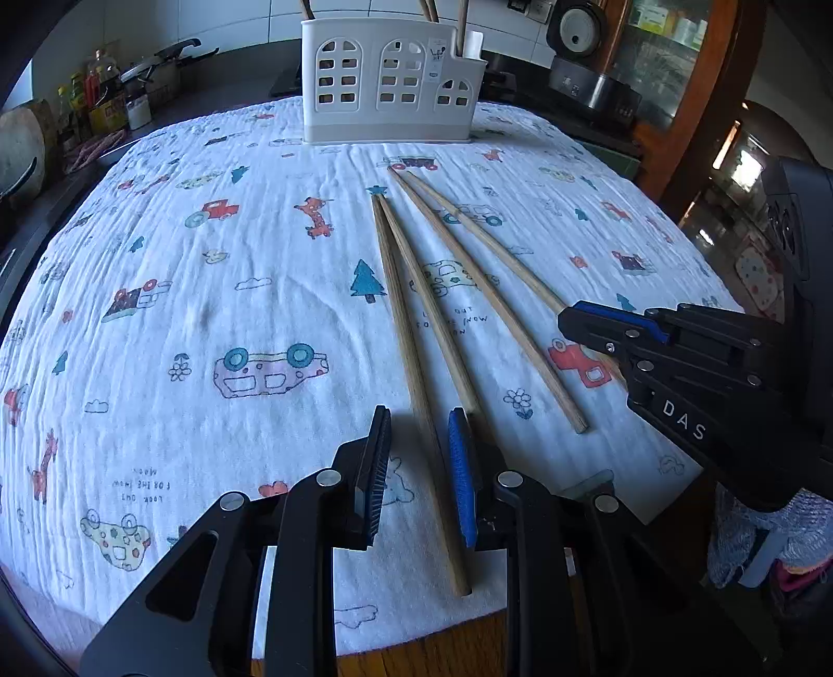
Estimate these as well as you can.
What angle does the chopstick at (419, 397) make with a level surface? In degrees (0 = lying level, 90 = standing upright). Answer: 1 deg
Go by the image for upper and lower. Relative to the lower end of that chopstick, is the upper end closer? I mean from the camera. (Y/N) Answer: N
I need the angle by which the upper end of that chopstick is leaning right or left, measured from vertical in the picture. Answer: left by 13 deg
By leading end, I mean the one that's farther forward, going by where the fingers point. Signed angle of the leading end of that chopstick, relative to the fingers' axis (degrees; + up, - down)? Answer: 42
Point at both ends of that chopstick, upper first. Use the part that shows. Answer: (374, 195) and (467, 595)
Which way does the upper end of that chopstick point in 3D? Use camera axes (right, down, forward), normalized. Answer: x=-0.20, y=-0.82, z=0.53
